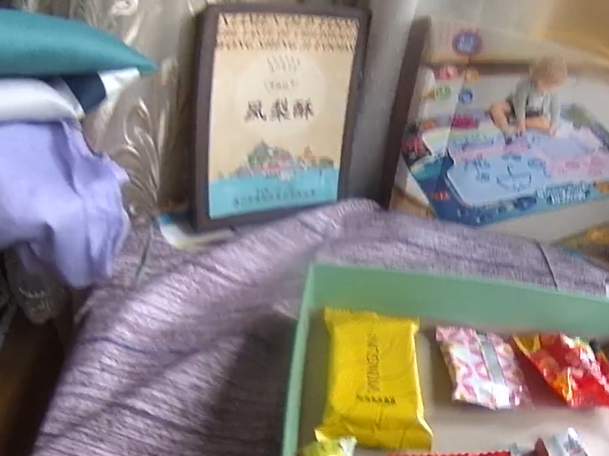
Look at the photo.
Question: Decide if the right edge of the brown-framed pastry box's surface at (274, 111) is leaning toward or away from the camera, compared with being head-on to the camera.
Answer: away from the camera

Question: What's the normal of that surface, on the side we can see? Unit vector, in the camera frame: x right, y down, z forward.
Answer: [0.36, 0.29, -0.88]

